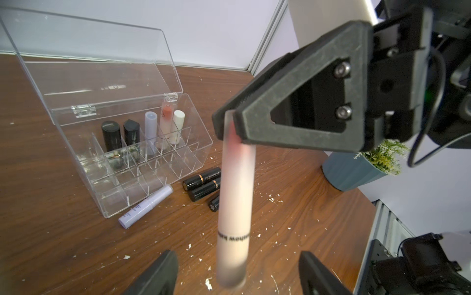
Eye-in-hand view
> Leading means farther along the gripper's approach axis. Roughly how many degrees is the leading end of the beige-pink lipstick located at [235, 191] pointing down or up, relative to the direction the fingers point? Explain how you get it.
Ends: upper [237, 110]; lower [233, 288]
Axis, lower to upper (right, down, forward): x=0.02, y=-1.00, z=-0.04
Fingers: x=0.00, y=-0.39, z=0.92
Result: 69° up
